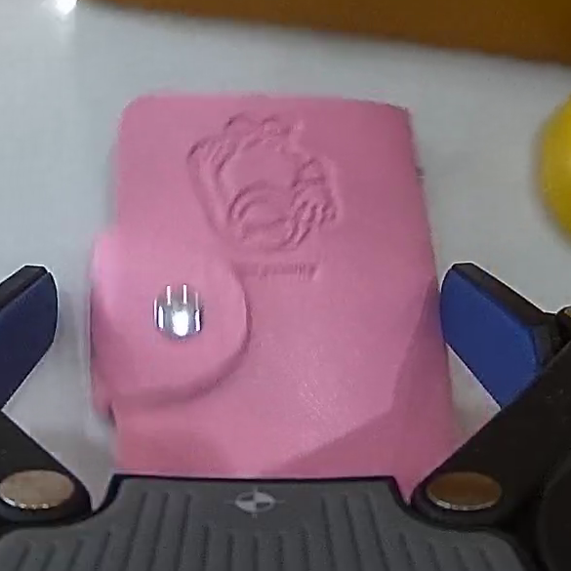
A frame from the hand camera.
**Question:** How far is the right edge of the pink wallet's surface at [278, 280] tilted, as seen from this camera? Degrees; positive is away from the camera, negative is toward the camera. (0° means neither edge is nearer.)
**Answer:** 6

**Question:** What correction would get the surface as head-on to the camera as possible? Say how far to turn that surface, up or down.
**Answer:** turn it 22 deg down

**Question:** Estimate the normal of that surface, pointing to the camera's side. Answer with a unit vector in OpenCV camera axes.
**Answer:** (0.11, -0.36, -0.92)

